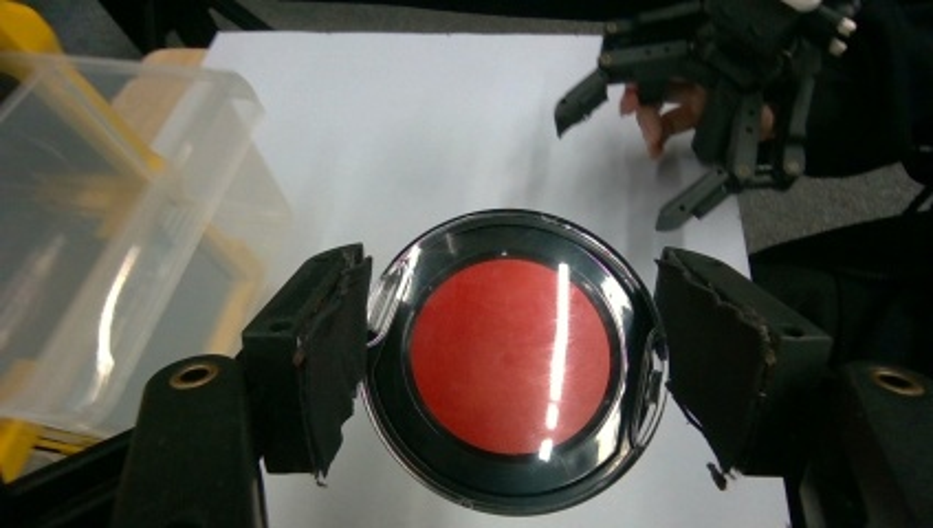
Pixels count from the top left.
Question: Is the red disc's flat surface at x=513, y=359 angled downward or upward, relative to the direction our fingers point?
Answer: upward

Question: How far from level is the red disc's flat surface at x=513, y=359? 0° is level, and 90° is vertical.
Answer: 9°

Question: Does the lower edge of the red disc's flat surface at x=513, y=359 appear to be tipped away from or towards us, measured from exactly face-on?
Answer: towards us

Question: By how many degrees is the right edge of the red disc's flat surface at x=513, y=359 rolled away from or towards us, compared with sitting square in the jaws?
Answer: away from us by 1°

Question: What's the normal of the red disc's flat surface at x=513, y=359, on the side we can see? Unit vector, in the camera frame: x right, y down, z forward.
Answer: x=0.02, y=-0.39, z=-0.92

